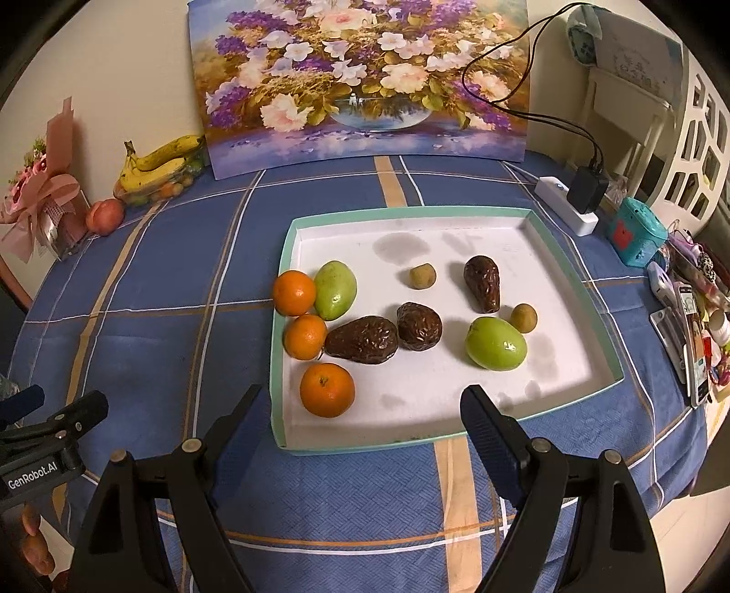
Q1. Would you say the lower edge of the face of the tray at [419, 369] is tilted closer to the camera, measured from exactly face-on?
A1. Yes.

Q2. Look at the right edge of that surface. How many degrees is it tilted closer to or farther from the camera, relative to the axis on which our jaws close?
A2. Closer to the camera by 2°.

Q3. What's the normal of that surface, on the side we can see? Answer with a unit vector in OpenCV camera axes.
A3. (-0.04, -0.60, -0.80)

